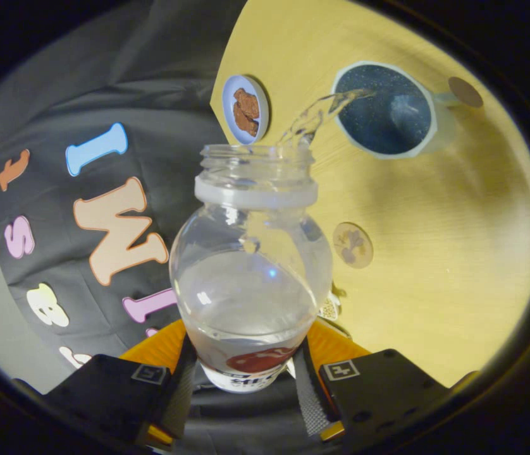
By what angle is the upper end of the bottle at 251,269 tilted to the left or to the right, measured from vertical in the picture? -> To the right by 1 degree
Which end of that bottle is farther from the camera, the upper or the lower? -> The lower end
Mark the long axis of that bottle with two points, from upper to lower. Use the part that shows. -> 253,143 and 248,393
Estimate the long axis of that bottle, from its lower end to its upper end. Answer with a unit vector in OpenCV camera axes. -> (0.02, -0.99, -0.10)
